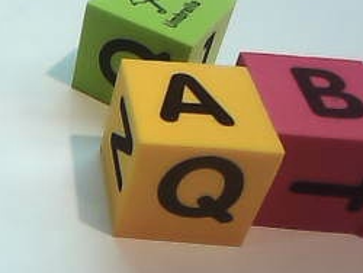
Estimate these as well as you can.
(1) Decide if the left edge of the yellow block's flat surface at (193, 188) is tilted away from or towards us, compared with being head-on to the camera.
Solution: towards
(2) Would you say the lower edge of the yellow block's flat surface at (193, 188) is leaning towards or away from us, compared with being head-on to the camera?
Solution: away
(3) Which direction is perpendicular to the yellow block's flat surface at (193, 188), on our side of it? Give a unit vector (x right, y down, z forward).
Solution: [0.15, 0.66, -0.73]
